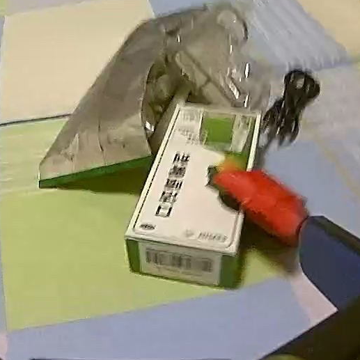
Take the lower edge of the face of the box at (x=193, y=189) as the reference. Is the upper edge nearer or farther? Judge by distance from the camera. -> farther
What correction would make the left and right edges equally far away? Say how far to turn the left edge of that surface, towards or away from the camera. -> 0 degrees
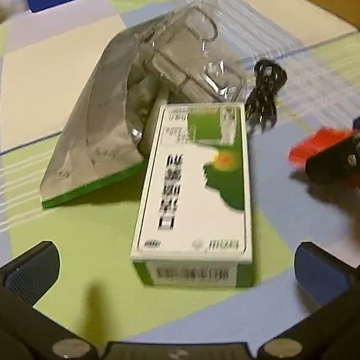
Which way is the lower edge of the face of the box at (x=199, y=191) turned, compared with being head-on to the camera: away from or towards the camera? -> towards the camera
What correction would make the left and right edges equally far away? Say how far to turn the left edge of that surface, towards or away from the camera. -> turn it towards the camera by 4 degrees
